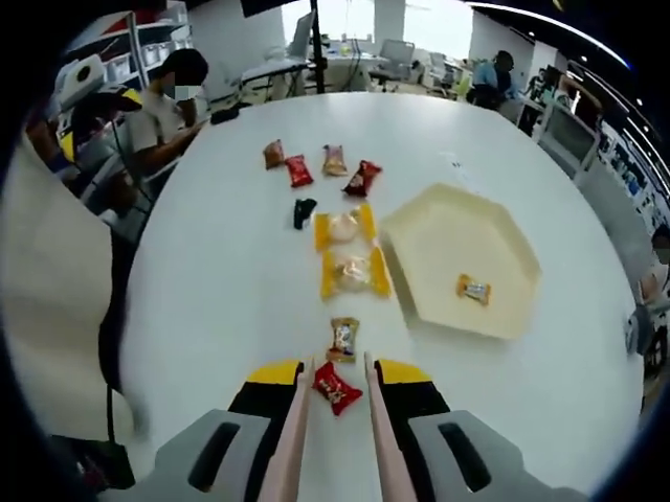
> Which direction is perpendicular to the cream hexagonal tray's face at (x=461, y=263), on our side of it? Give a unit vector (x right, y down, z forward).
[-0.05, -0.56, -0.83]
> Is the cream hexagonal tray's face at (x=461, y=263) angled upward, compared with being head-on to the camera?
yes
